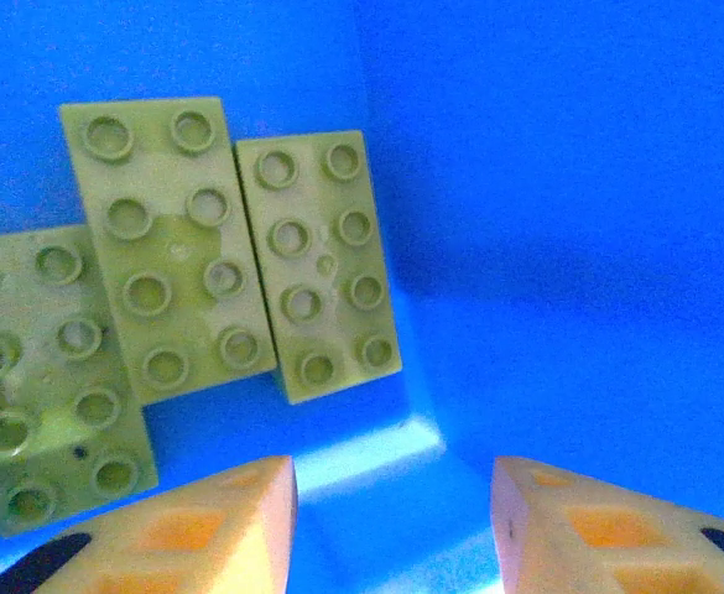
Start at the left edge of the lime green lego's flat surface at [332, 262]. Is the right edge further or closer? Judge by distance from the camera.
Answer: Further
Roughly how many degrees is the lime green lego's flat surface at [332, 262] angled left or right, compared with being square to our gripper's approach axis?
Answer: 27° right
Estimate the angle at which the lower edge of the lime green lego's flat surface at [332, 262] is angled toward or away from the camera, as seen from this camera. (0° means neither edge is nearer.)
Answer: 1° away
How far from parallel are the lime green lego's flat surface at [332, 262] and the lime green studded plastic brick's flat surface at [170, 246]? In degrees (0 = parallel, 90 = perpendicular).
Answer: 1°
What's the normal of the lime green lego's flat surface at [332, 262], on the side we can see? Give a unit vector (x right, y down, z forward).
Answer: [0.37, 0.07, -0.93]
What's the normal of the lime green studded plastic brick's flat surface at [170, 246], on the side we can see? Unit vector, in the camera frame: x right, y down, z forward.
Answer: [0.36, 0.07, -0.93]
